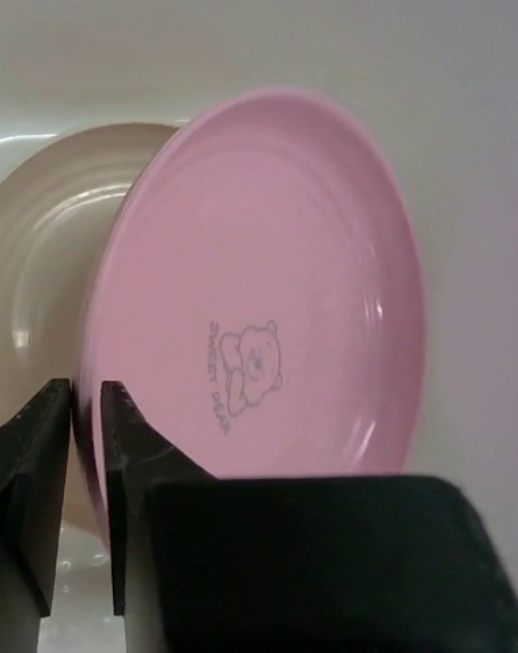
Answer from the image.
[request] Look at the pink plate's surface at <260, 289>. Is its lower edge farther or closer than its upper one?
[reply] farther
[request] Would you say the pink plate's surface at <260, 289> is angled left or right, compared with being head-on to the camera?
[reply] right
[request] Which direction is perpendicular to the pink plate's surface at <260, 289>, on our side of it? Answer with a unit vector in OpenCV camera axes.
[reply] x=0.63, y=0.41, z=-0.66
